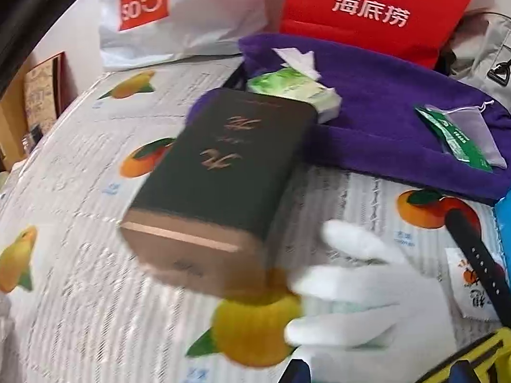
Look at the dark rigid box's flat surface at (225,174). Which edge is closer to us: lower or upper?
The lower edge
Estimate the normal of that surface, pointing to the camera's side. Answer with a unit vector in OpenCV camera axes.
x=-0.02, y=-0.65, z=-0.76
